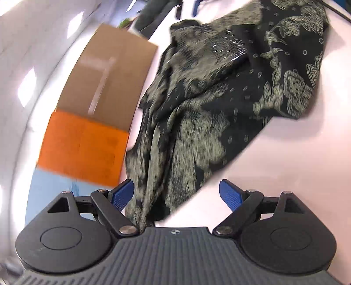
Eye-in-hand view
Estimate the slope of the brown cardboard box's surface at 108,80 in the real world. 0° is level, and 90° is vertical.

89 degrees

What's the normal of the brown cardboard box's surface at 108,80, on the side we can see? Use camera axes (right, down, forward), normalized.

[0.51, -0.02, -0.86]

